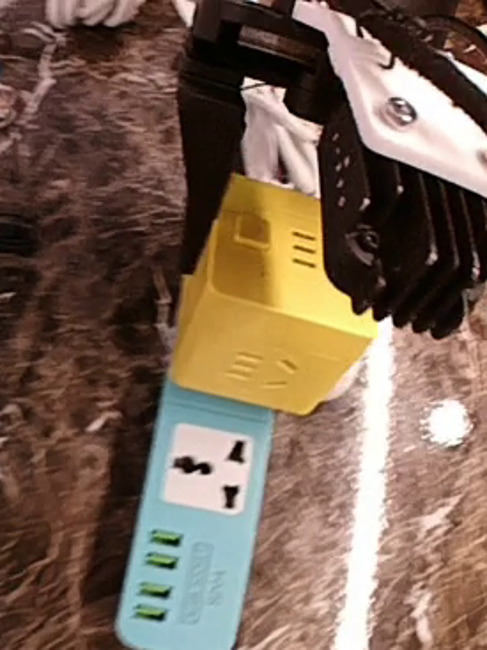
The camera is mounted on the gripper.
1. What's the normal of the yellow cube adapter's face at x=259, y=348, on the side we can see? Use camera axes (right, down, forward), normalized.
[-0.07, 0.80, -0.59]
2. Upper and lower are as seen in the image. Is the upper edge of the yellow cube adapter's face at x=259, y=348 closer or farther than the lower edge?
Closer.
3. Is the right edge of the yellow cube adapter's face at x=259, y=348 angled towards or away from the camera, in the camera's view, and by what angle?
6 degrees towards.
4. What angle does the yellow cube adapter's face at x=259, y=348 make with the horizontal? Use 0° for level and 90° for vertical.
78 degrees.
